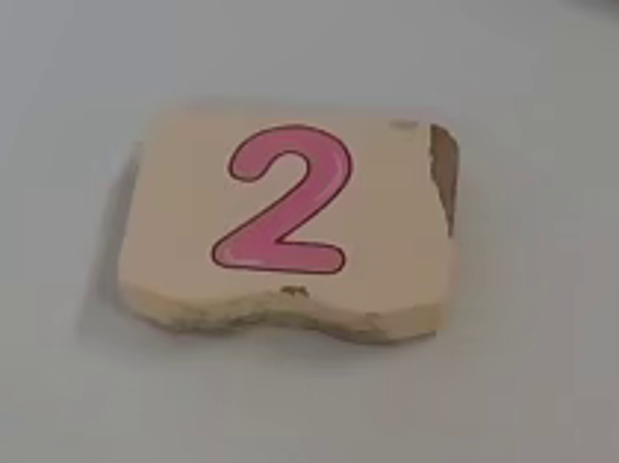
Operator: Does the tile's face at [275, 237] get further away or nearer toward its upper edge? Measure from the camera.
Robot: Further away
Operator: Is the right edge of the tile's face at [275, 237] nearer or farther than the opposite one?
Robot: Nearer
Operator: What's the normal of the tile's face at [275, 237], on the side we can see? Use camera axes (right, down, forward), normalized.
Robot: [-0.10, -0.71, -0.70]
